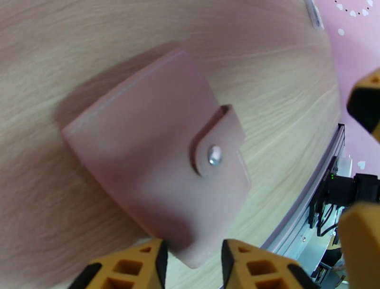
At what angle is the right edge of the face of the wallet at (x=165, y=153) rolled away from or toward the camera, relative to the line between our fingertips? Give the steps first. Normal (right, down, forward): x=0.60, y=0.08, z=-0.79
Line between the fingertips: x=1.00, y=0.00, z=0.00
Result: 37° away from the camera
